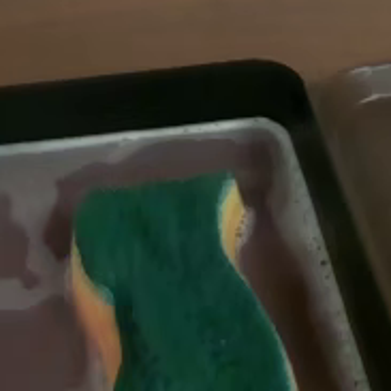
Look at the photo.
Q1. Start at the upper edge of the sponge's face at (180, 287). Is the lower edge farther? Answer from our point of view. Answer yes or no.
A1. no

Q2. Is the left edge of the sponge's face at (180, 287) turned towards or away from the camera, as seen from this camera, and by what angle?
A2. 6° away from the camera

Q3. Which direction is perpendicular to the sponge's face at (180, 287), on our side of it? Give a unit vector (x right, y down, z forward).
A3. [-0.08, -0.68, -0.73]

